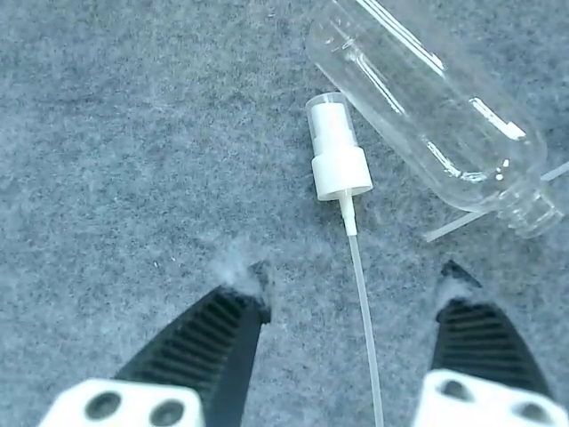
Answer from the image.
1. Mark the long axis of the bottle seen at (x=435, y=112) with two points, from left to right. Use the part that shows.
(x=324, y=5) and (x=553, y=224)
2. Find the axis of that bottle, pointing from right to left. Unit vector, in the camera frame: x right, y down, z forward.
[-0.66, -0.73, 0.16]
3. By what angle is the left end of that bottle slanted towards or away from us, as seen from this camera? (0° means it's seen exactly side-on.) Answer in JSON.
{"direction": "away", "degrees": 6}
